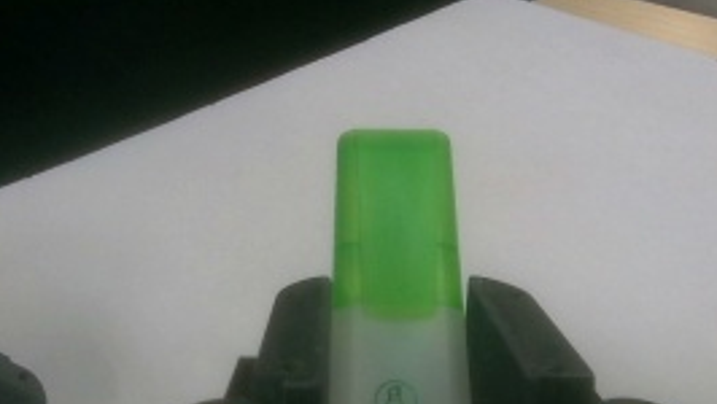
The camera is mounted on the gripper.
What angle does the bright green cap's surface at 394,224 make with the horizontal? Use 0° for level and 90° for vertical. 23°
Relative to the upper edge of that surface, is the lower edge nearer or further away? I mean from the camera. nearer
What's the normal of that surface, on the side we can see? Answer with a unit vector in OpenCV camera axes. (-0.04, -0.51, -0.86)
